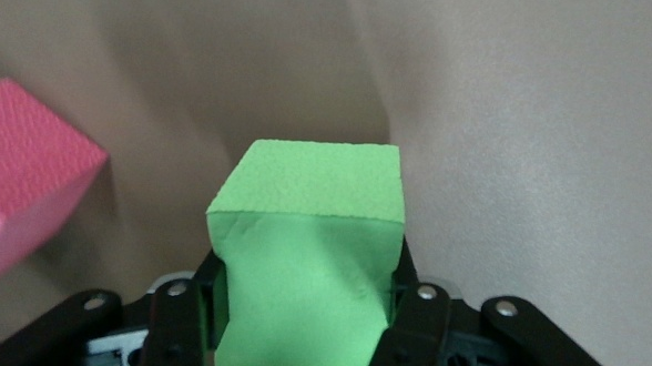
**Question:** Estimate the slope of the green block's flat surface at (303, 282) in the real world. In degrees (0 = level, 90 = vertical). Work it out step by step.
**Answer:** Normal (right, down, forward): [-0.10, 0.37, -0.92]
Up: [-0.16, 0.44, -0.88]
Result: 5 degrees.

